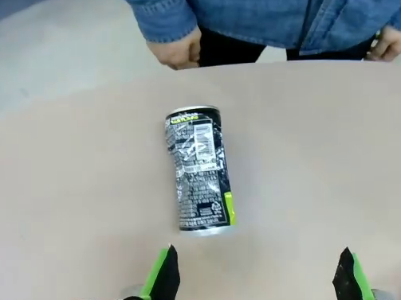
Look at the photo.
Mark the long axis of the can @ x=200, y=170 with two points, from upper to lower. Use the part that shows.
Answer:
x=192, y=106 and x=209, y=234
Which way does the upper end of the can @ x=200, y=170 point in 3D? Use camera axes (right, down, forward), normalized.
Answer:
(-0.13, -0.97, 0.23)
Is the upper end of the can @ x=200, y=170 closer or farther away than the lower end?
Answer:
Farther away.
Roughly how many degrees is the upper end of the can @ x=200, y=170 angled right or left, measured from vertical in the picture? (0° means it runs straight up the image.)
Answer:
7 deg left.
